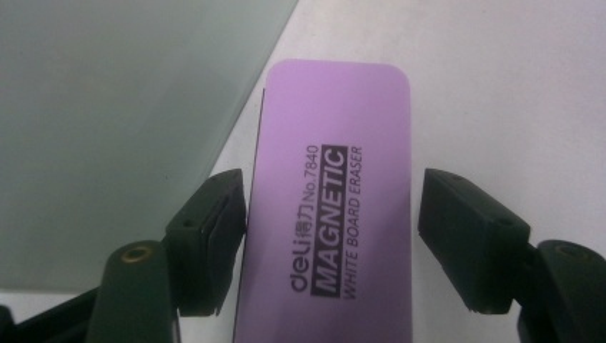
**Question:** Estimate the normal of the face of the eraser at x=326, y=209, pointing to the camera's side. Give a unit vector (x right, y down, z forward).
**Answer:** (-0.01, -0.24, -0.97)

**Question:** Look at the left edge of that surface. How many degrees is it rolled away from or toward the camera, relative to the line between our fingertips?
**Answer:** away by 1°

